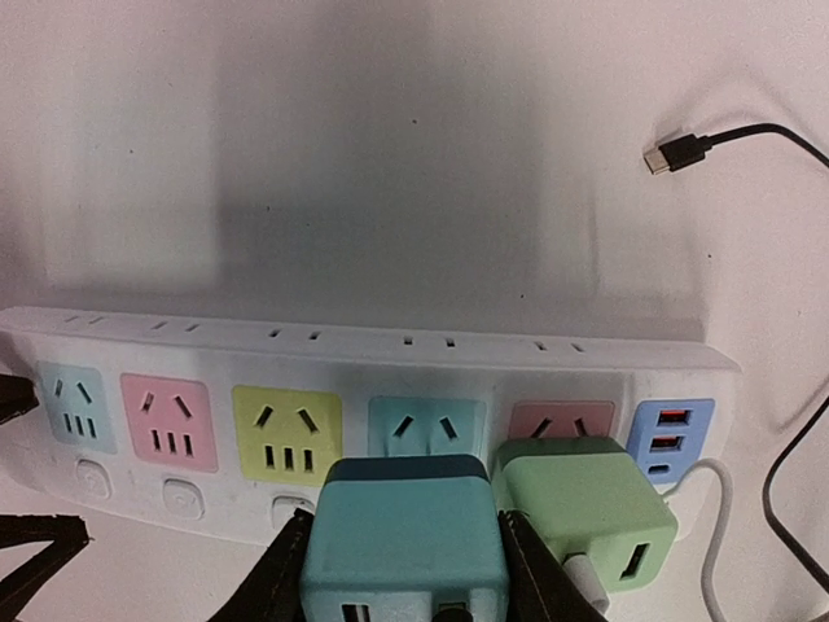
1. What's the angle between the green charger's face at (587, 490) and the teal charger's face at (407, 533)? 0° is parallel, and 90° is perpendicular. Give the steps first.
Normal (right, down, forward): [0.04, -0.96, -0.26]
Other normal: [-0.01, -0.95, -0.33]
Result: 5 deg
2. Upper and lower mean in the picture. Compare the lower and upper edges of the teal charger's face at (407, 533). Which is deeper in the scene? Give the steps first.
Normal (right, down, forward): [-0.01, -0.95, -0.33]
Result: Upper
